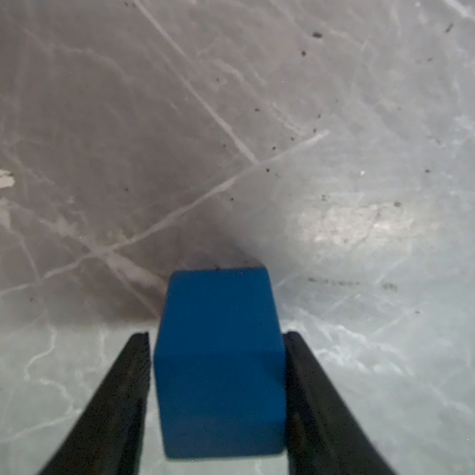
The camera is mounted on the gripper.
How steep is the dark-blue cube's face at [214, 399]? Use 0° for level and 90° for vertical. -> 7°
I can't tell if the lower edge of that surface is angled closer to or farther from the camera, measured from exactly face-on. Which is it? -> farther
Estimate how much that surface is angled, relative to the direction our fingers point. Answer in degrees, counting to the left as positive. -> 2
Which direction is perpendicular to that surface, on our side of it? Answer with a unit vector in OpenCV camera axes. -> x=0.04, y=0.36, z=-0.93
